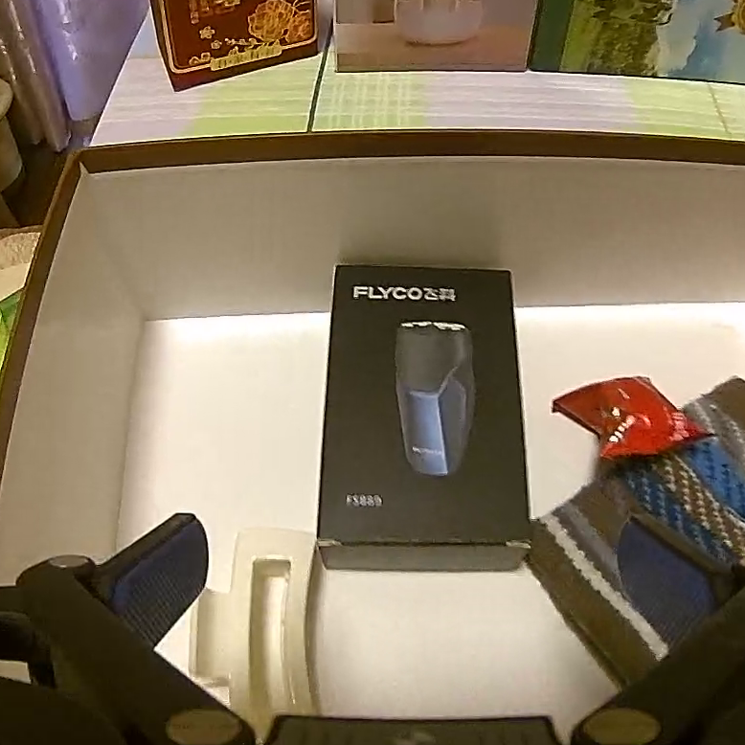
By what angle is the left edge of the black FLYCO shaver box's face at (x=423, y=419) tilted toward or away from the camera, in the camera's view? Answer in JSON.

{"direction": "toward", "degrees": 4}

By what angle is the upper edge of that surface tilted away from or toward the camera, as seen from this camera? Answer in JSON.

{"direction": "away", "degrees": 26}

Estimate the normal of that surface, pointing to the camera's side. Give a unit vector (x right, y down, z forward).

x=0.00, y=-0.49, z=-0.87

